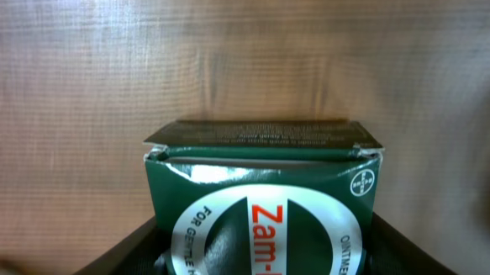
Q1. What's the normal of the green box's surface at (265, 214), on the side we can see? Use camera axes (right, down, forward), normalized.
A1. x=-0.12, y=0.38, z=-0.92

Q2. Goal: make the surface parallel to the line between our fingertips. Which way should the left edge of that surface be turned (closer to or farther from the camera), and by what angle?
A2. turn it 2 degrees closer to the camera

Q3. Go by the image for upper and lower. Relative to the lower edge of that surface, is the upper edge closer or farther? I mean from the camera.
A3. closer

